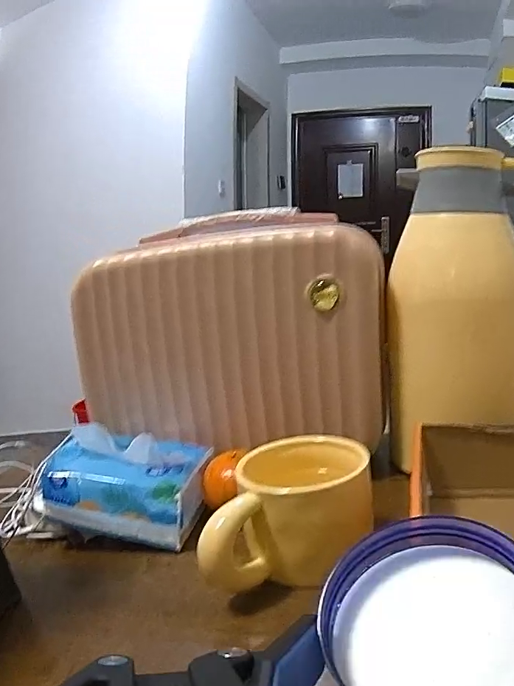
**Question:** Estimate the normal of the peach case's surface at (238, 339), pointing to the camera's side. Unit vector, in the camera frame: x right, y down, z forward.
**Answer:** (-0.22, 0.18, -0.96)

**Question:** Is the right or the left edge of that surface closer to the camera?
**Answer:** Right

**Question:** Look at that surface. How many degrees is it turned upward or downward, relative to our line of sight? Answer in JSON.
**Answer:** {"direction": "down", "degrees": 11}

